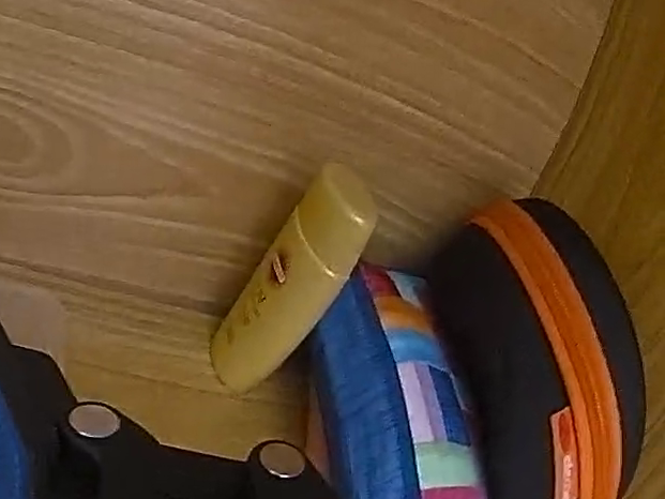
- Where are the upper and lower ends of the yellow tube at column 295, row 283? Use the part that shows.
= column 357, row 175 and column 222, row 386
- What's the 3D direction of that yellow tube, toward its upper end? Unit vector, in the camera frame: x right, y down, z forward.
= (0.50, -0.75, -0.43)
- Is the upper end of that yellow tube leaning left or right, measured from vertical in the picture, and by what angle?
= right by 33 deg
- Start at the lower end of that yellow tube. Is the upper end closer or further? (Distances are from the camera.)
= closer
